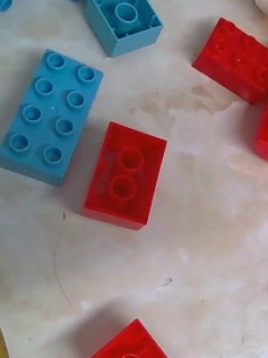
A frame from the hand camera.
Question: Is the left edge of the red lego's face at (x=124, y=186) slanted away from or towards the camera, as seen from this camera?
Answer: towards the camera

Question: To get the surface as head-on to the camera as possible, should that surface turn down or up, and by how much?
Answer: turn it 17° down

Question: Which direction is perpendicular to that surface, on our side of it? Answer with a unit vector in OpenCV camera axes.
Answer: x=0.19, y=-0.30, z=-0.93

